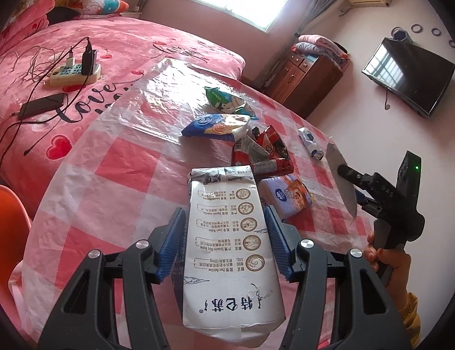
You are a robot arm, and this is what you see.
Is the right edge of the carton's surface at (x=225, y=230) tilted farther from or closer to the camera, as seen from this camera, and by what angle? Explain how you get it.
Normal (right, down, forward): x=0.03, y=-0.61, z=-0.79
Result: farther by 1°

